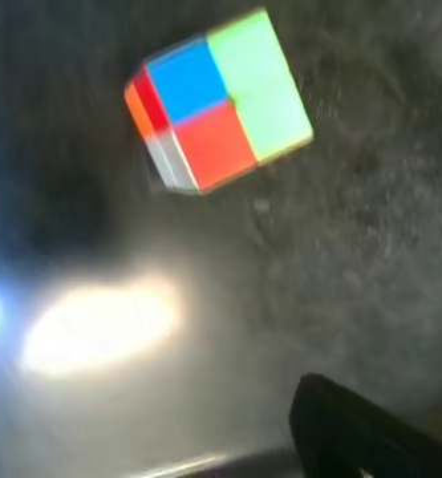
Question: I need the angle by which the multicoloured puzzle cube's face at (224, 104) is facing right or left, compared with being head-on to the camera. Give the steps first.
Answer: Normal (right, down, forward): (0.34, 0.12, -0.93)
Result: Right by 20 deg

